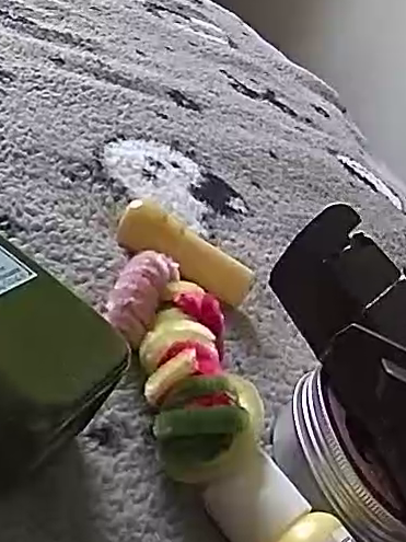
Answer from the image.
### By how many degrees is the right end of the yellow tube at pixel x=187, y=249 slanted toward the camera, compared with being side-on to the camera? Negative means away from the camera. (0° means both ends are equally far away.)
-7

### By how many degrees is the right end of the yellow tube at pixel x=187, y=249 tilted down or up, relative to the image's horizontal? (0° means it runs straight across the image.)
down by 34 deg

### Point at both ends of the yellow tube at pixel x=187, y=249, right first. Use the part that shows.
x=248, y=292 and x=124, y=209

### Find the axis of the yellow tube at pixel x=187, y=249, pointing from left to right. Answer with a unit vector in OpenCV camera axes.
[0.84, 0.52, 0.15]

